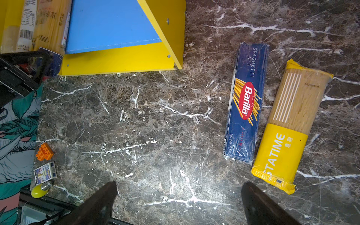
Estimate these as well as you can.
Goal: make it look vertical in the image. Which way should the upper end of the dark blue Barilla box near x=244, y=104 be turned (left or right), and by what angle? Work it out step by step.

Ends: upper x=255, y=41; lower x=235, y=160
Result: Turn it left by 9 deg

